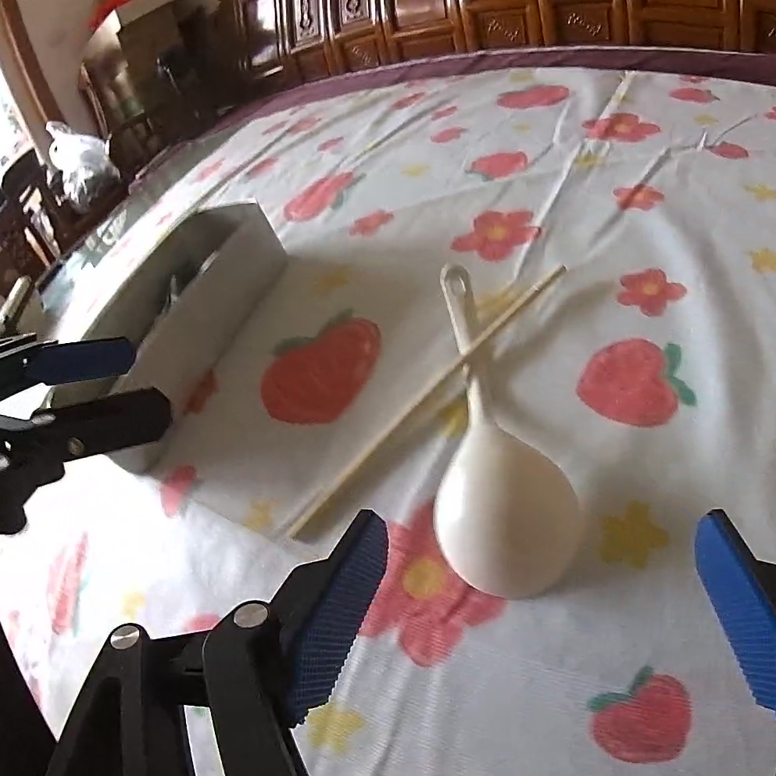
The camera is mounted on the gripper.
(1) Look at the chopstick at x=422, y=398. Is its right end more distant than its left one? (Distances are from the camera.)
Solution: yes
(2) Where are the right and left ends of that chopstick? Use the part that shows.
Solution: x=563, y=265 and x=289, y=537
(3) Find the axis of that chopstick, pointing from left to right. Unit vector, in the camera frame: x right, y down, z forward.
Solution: [0.72, -0.68, 0.15]
